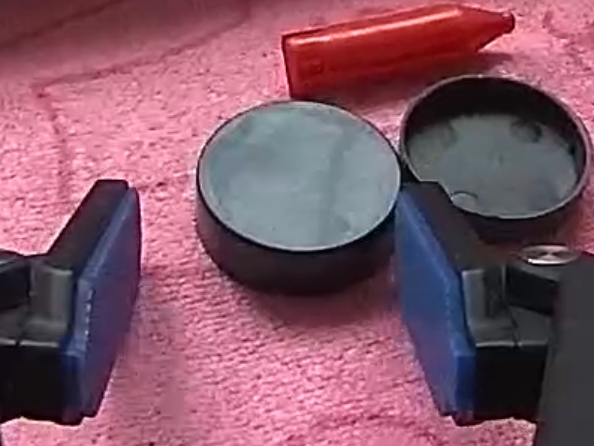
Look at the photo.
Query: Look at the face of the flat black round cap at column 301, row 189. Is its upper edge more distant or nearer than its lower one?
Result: more distant
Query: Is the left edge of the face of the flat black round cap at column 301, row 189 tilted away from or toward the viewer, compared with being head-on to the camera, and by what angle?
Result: toward by 1°
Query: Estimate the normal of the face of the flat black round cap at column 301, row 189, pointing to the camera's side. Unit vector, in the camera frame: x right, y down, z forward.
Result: [0.01, -0.63, -0.78]
